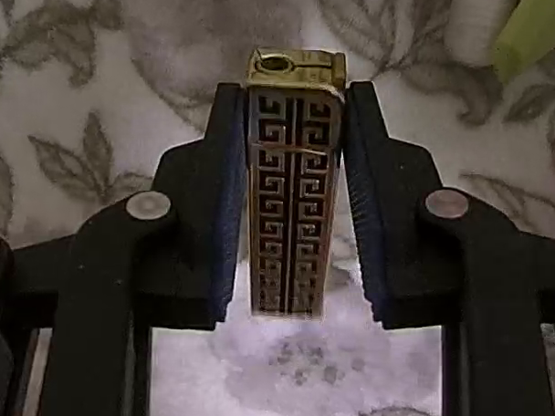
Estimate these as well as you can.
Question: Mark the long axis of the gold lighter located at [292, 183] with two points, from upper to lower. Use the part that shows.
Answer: [299, 49] and [284, 316]

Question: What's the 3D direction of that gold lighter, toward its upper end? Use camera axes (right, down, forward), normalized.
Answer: [0.03, -0.76, -0.64]

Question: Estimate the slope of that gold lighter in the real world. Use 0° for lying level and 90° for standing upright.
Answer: 27 degrees

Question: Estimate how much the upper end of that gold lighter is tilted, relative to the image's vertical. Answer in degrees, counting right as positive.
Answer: 3

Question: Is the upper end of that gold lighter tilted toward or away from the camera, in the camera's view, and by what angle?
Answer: 40 degrees toward

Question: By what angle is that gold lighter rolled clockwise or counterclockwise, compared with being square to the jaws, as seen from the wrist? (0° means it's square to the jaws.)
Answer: 2 degrees clockwise

